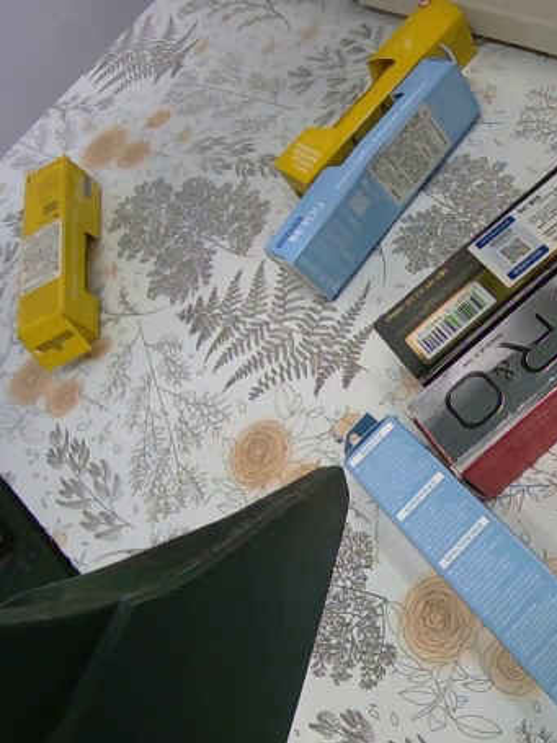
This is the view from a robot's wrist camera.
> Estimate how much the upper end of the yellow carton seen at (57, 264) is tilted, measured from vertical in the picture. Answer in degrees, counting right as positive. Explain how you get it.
Ends: upper (64, 156); lower (51, 368)
Result: 3
